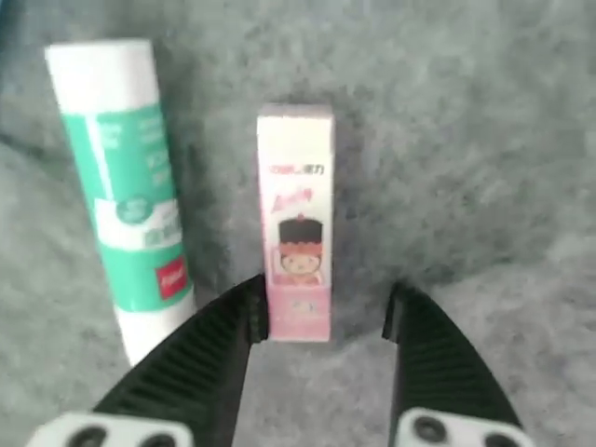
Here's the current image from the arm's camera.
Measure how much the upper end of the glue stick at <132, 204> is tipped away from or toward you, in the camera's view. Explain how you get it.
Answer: Ends: upper <90, 41>; lower <169, 353>
Axis, lower to upper (right, down, forward): (-0.08, -0.91, -0.40)
Result: 20 degrees toward
